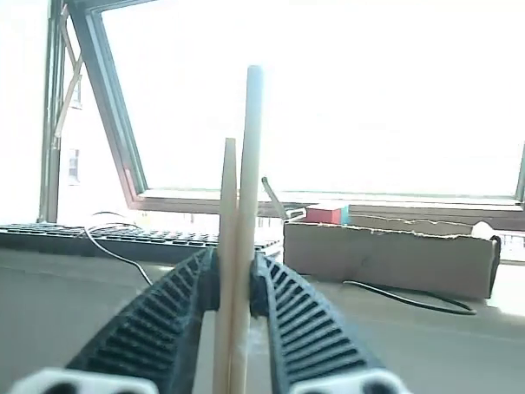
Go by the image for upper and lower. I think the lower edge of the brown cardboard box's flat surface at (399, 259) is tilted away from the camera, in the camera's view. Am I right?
yes
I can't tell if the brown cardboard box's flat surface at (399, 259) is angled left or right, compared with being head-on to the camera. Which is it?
left
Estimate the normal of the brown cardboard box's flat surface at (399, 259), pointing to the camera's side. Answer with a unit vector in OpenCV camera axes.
[-0.45, 0.17, -0.88]
